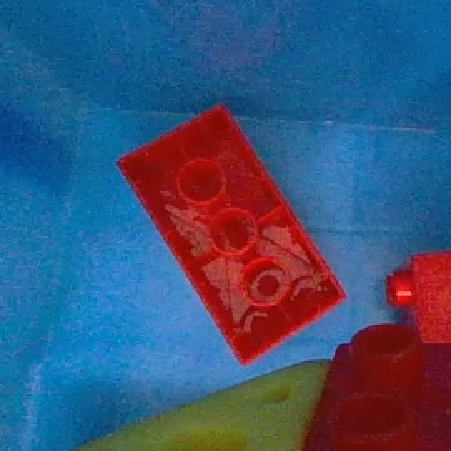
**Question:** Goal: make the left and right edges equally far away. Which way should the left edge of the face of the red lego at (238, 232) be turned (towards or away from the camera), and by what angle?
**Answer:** turn it 9° towards the camera

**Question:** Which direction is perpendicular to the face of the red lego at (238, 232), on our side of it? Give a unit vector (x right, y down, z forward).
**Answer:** [-0.17, -0.07, -0.98]

